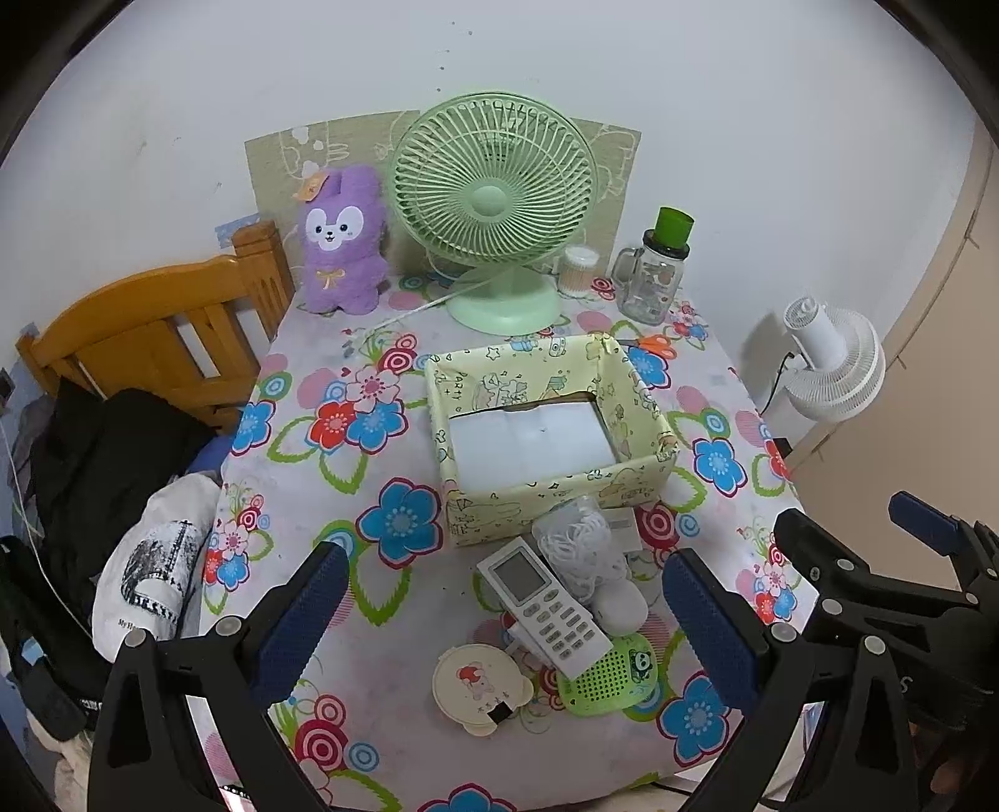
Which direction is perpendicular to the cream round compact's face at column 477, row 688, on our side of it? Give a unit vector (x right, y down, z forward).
[0.07, -0.65, -0.75]
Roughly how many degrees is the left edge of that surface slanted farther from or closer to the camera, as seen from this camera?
1° closer.
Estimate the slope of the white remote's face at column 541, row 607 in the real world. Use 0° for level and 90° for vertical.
2°.
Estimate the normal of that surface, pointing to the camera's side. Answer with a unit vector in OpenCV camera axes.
[0.05, -0.66, -0.75]
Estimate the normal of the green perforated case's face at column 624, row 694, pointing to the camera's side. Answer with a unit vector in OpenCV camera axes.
[0.06, -0.65, -0.76]
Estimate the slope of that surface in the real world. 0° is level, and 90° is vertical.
1°.
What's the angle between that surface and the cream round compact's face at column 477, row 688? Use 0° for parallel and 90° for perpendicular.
0°.
